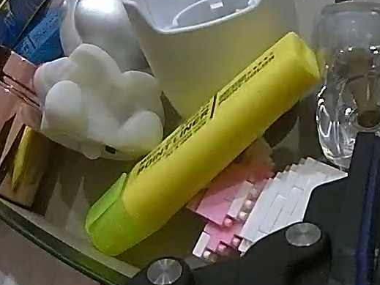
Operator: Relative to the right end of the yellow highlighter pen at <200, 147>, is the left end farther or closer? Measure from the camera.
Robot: farther
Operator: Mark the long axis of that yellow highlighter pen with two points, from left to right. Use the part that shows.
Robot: <95, 247> and <311, 48>
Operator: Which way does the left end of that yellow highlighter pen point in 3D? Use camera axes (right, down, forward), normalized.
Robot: (-0.65, 0.59, 0.48)
